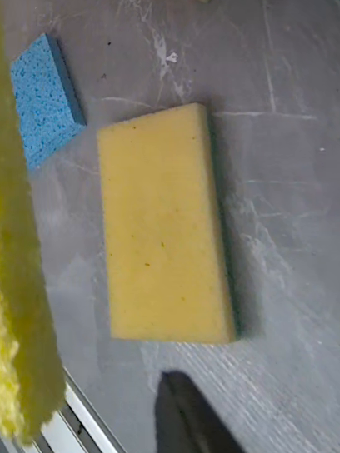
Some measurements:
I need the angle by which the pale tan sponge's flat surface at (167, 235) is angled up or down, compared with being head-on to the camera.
2 degrees up.

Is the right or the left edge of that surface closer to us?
Right.

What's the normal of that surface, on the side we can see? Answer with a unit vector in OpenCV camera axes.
(-0.49, -0.04, -0.87)

